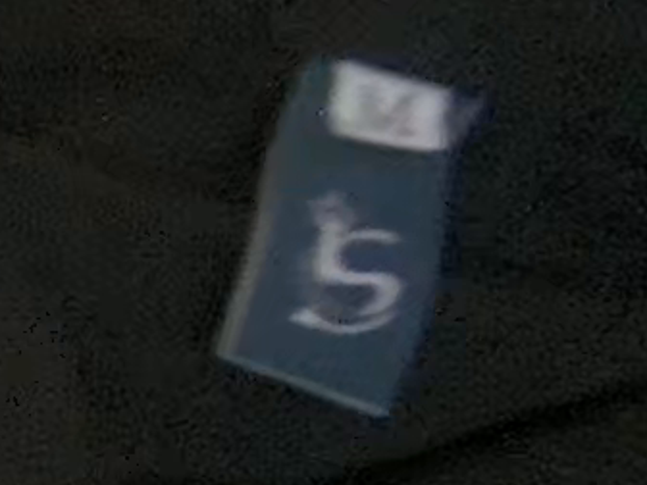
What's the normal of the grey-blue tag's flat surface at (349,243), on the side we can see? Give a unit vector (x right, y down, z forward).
x=0.44, y=-0.38, z=-0.81
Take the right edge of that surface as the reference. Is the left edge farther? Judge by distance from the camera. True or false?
false
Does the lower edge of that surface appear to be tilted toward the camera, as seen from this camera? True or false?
true
